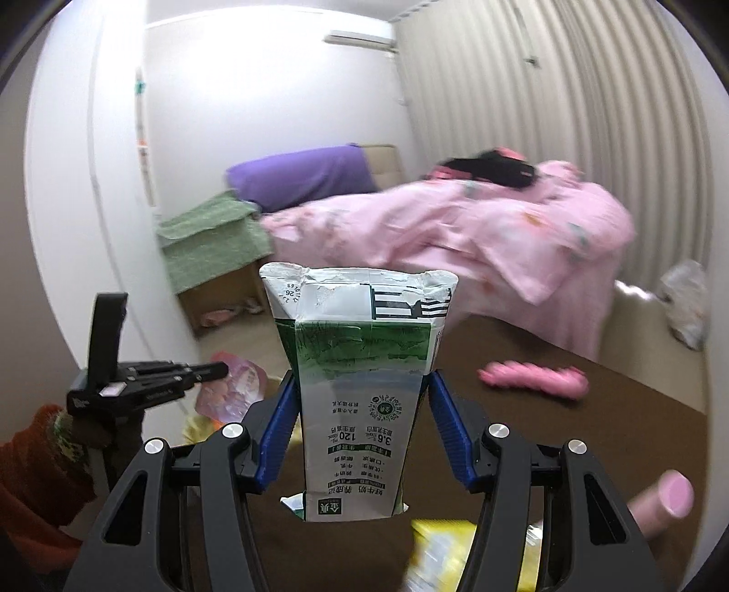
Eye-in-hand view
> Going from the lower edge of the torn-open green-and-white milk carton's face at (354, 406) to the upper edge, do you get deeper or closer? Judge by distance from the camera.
Closer
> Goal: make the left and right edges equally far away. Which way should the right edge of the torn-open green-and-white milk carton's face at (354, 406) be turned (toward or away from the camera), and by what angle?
Turn it toward the camera by 4°
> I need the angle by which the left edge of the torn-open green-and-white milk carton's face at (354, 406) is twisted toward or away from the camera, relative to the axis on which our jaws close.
Toward by 5°
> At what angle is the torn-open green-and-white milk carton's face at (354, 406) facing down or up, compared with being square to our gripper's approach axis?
Up by 2°
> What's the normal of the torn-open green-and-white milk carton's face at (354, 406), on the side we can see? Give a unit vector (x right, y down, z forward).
(0.09, 0.19, -0.98)
